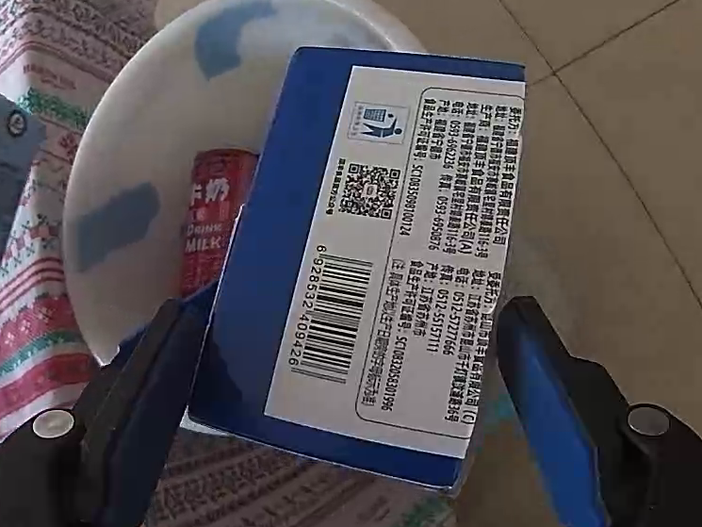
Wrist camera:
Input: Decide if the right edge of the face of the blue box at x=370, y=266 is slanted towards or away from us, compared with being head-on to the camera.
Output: Towards
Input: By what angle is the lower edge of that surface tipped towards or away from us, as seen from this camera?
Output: 13 deg towards
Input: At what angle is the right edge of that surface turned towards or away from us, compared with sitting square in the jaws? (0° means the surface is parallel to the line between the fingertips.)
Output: 12 deg towards
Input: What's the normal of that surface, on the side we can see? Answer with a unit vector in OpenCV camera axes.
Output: (-0.20, -0.23, -0.95)
